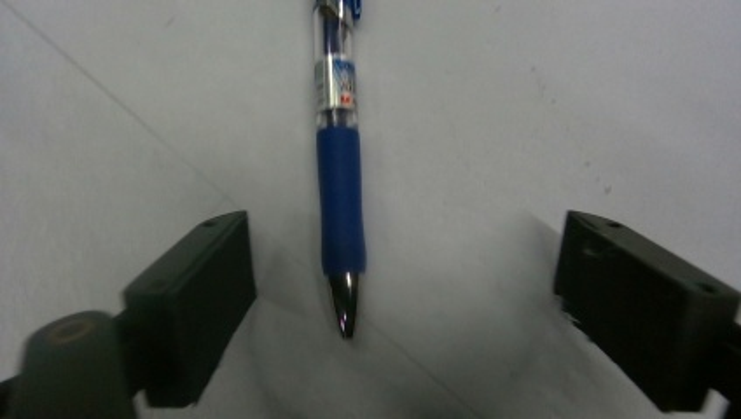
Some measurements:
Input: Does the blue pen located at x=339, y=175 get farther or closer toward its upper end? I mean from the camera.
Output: farther
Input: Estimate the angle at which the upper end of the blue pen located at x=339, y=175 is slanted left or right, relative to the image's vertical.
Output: 3° left
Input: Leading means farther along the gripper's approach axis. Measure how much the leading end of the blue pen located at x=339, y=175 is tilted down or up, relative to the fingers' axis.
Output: 64° up
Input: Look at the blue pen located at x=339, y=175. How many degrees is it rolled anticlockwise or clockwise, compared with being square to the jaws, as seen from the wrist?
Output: 4° anticlockwise
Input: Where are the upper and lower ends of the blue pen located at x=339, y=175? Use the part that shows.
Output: x=330, y=0 and x=348, y=337
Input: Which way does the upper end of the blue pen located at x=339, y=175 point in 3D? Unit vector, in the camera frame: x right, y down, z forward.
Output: [-0.06, -0.99, 0.14]
